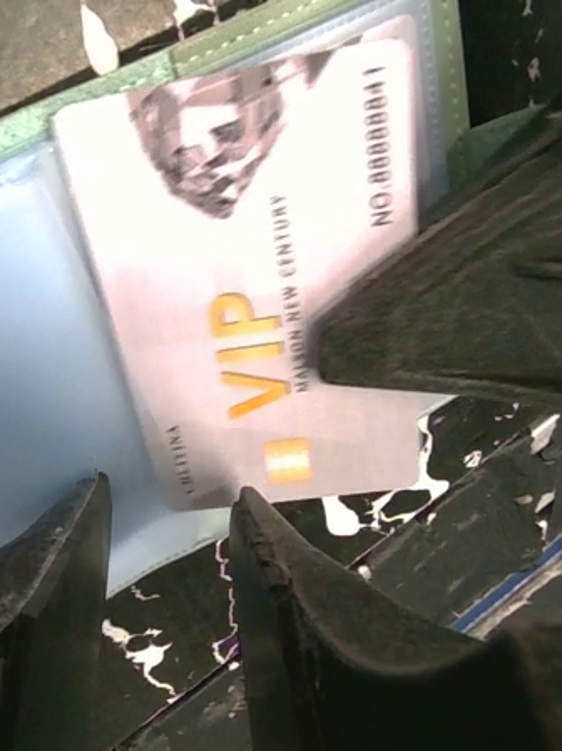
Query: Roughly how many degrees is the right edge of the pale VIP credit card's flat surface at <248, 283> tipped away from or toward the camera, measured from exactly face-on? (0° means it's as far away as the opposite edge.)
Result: Away by 5 degrees.
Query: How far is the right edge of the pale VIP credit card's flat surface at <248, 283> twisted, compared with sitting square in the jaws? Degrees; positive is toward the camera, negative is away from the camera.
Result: 0
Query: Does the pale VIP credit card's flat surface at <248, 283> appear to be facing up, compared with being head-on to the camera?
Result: Nope.
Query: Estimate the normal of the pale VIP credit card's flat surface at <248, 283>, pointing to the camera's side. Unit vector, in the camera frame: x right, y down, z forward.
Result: [0.11, 0.53, -0.84]
